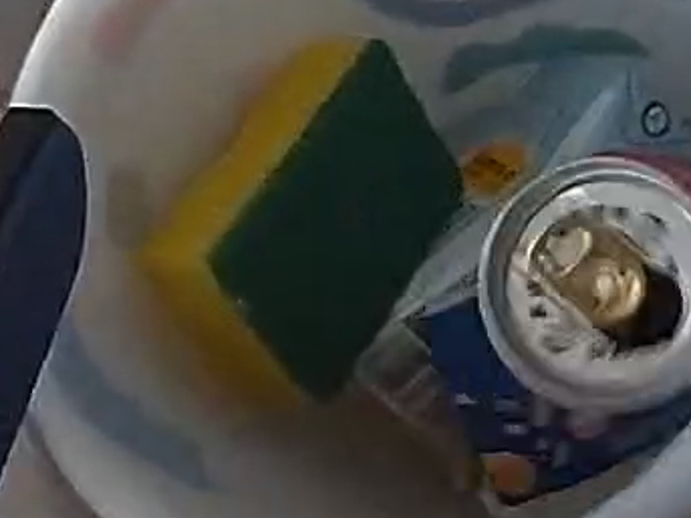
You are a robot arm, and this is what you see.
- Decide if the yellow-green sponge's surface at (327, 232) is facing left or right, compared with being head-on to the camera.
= right
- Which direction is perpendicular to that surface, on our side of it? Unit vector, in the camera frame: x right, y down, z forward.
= (0.65, 0.11, -0.75)
